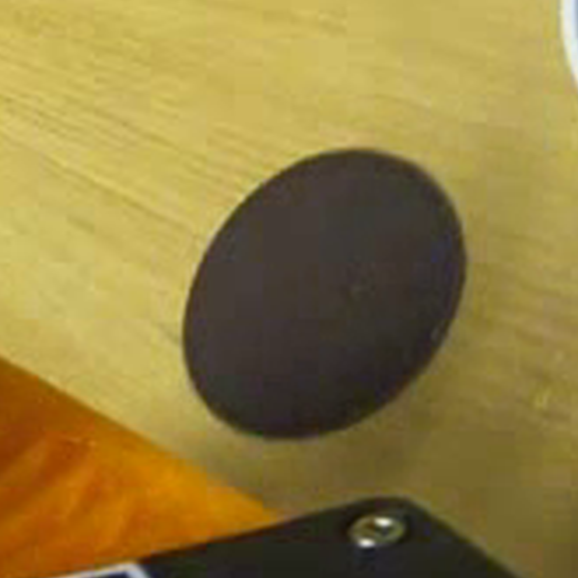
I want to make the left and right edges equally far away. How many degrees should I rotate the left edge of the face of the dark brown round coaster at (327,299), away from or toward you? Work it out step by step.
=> Normal (right, down, forward): (-0.49, -0.20, -0.85)
Result: Turn it toward me by 28°
